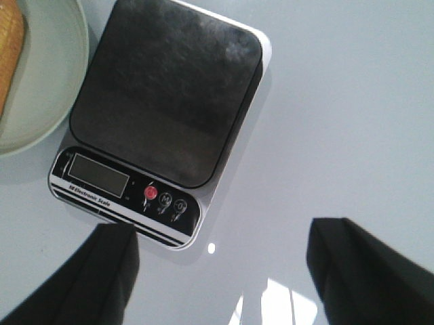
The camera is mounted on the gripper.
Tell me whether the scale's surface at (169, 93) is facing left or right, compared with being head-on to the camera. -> left
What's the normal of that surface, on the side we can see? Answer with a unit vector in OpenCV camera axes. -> x=-0.09, y=-0.01, z=-1.00
